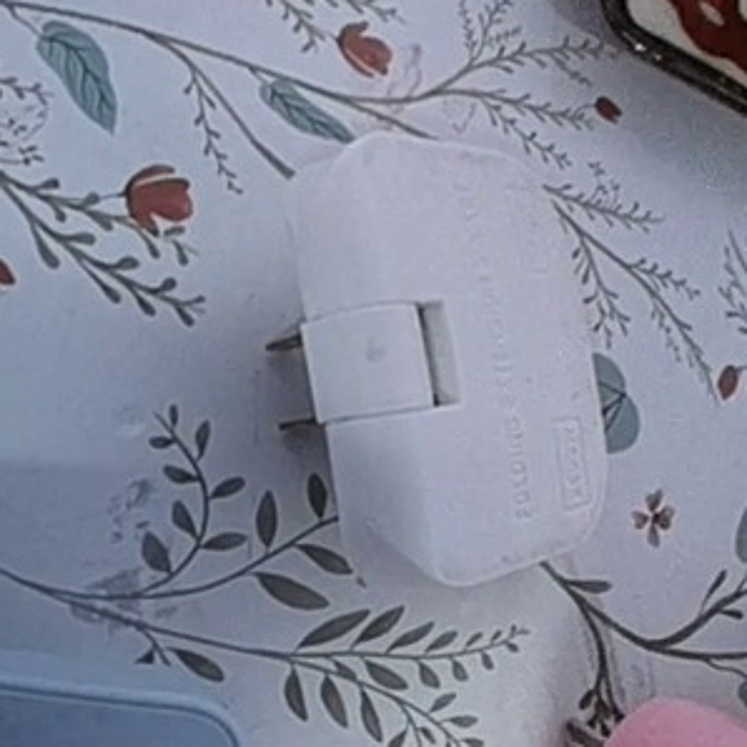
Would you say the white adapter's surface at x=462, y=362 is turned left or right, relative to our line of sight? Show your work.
Normal (right, down, forward): [0.68, -0.15, -0.72]
Result: Right.

